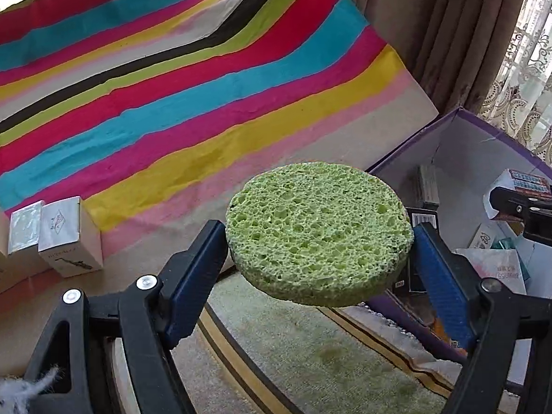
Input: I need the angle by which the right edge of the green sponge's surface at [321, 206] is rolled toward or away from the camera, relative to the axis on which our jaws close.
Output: Away by 4°.
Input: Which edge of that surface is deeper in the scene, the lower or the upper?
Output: Upper.
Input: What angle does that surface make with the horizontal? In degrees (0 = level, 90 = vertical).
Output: 4°.
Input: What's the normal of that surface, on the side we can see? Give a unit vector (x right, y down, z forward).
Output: (-0.03, -0.63, -0.78)
